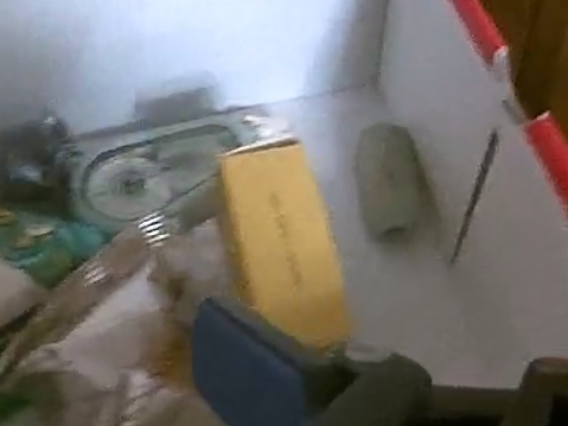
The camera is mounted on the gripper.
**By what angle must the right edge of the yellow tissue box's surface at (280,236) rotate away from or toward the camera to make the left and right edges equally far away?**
Turn it 7° toward the camera

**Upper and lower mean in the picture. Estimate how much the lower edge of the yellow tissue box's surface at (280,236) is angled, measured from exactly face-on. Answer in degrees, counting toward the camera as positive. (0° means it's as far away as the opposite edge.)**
24

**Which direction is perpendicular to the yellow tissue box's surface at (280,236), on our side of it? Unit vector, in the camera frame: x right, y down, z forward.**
x=0.12, y=-0.43, z=-0.90

